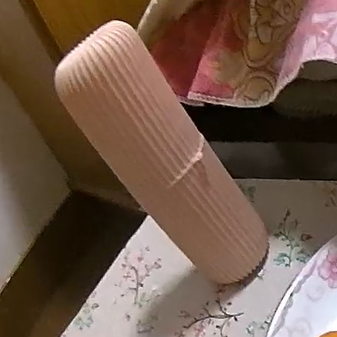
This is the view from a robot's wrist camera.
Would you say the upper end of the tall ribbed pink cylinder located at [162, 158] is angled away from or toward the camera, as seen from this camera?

Toward the camera.

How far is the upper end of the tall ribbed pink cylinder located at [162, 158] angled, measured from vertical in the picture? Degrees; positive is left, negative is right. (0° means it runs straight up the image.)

37

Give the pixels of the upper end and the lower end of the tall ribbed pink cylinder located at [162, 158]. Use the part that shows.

[81, 42] and [255, 269]

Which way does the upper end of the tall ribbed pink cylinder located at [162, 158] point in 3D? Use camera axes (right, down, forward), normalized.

[-0.60, -0.70, -0.37]

